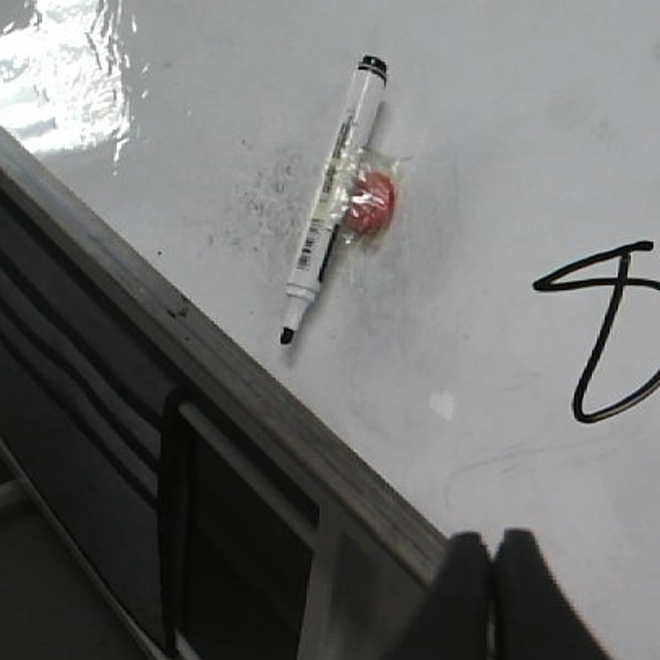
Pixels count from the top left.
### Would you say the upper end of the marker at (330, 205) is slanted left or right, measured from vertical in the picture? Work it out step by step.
Ends: upper (378, 58); lower (284, 344)
Result: right

